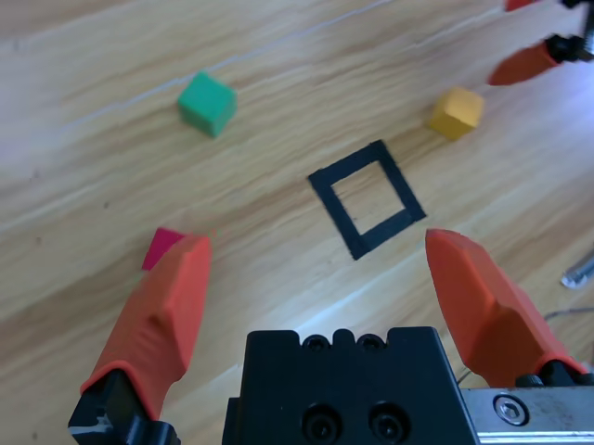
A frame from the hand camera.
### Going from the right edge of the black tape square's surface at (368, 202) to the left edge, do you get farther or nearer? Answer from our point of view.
Nearer

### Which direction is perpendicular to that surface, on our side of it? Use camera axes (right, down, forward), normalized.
x=0.19, y=-0.18, z=-0.97

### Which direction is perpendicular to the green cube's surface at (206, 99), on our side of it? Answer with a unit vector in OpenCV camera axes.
x=0.18, y=-0.17, z=-0.97

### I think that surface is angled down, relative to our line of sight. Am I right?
No

